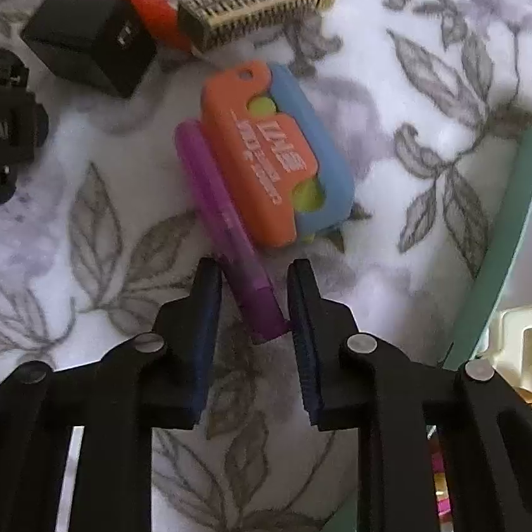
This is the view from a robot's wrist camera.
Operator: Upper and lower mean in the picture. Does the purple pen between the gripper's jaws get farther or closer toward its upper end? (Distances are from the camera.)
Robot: Farther.
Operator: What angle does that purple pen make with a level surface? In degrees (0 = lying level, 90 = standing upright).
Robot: 2 degrees.
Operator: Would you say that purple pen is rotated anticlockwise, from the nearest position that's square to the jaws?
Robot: Yes.
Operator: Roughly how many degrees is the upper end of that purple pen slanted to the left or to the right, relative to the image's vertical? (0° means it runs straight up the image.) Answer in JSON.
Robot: {"direction": "left", "degrees": 23}
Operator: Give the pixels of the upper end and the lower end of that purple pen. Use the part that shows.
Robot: (182, 122) and (273, 339)
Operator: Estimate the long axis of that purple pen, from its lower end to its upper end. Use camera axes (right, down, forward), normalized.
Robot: [-0.40, -0.91, 0.08]
